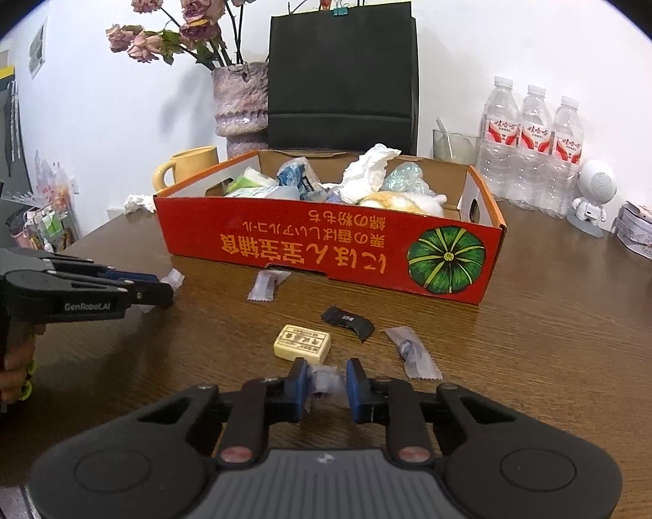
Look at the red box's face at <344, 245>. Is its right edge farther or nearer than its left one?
nearer
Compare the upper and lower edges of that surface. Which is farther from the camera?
lower
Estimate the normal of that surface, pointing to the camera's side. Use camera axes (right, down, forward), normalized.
x=-0.31, y=0.52, z=-0.79
